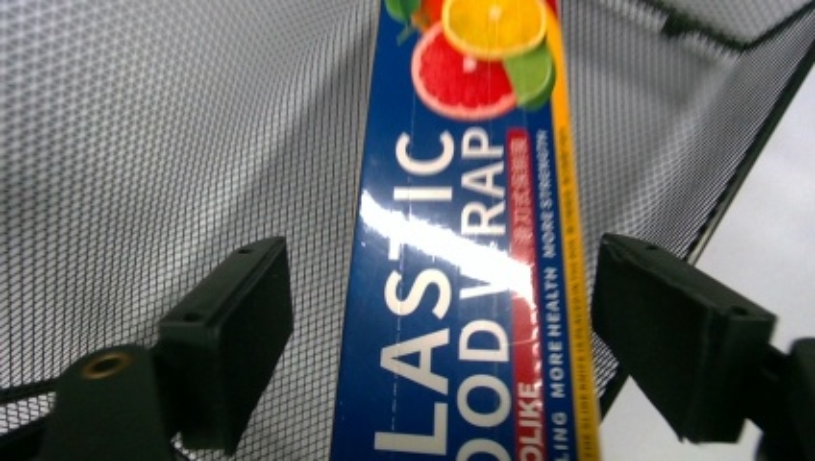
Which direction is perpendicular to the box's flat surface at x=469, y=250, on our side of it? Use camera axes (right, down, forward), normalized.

x=-0.08, y=-0.34, z=-0.94

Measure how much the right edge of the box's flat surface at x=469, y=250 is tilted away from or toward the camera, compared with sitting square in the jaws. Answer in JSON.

{"direction": "toward", "degrees": 5}

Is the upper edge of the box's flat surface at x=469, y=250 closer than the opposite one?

No.

